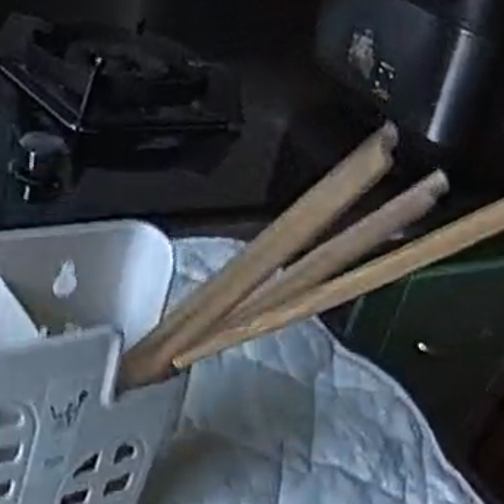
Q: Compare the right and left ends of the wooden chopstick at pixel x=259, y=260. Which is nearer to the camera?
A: the right end
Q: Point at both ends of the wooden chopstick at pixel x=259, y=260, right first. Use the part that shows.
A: x=399, y=134 and x=115, y=384
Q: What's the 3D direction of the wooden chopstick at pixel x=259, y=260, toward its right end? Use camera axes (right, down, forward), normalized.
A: x=0.75, y=-0.65, z=-0.14
